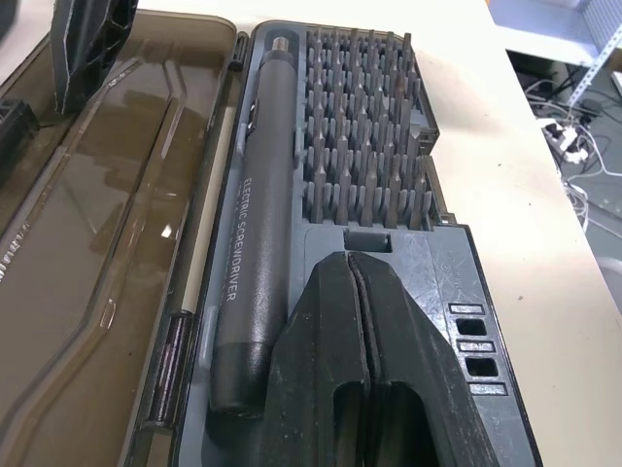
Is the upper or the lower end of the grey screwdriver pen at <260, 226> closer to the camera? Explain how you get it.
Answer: Ends: lower <240, 414>; upper <282, 37>
Axis, upper to lower (right, down, forward): [-0.01, 0.80, -0.60]
Result: lower
